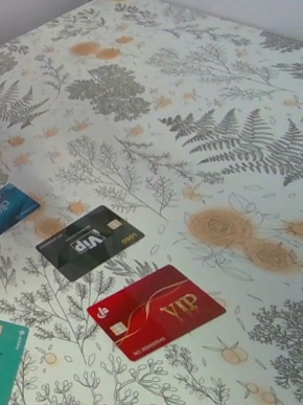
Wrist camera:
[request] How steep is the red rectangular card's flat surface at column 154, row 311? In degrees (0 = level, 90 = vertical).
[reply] 1°.
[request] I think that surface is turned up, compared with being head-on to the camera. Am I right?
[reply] Yep.
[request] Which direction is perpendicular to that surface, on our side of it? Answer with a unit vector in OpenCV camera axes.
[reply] (0.02, -0.67, -0.74)
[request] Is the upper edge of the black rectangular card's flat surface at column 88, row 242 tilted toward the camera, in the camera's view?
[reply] Nope.
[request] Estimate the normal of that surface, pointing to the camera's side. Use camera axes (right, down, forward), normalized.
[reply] (0.00, -0.67, -0.74)
